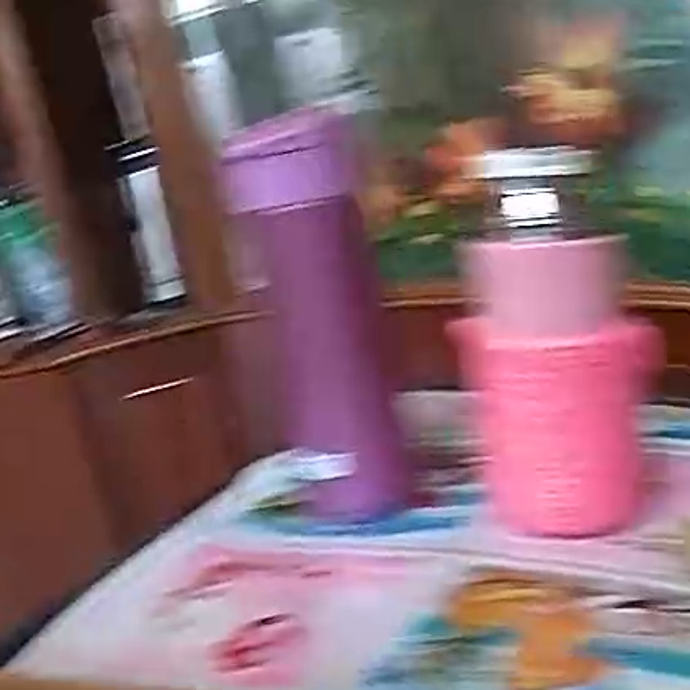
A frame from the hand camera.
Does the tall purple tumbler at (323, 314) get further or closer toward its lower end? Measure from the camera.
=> Further
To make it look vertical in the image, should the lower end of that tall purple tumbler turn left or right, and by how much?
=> Turn it left by 13°
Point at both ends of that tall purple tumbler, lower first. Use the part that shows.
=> (367, 519) and (273, 115)
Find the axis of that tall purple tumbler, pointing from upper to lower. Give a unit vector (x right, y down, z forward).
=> [0.19, 0.97, 0.18]
